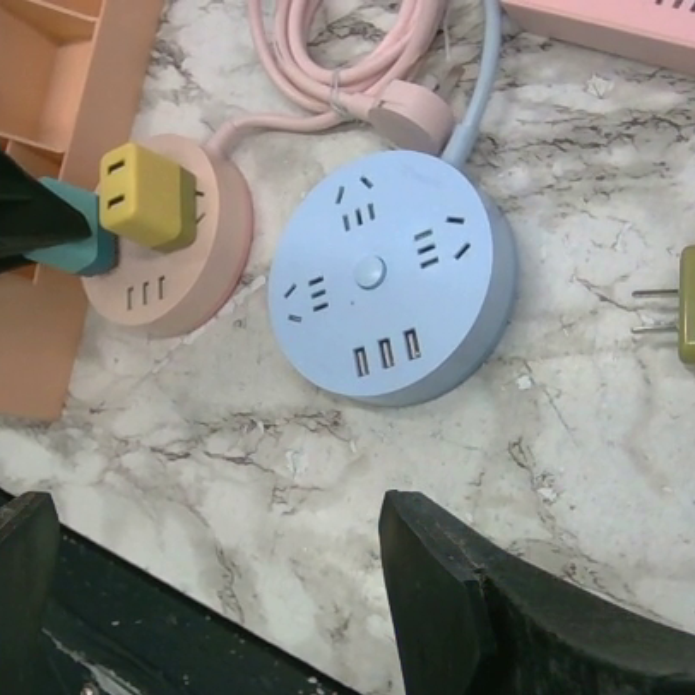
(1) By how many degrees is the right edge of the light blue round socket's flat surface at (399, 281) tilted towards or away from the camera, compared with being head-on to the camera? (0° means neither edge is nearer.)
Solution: Towards by 27°
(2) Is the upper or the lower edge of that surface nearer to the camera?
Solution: Lower
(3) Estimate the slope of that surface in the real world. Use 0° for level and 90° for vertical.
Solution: 0°
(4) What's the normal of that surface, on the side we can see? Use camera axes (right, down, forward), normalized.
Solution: x=-0.50, y=-0.18, z=-0.85
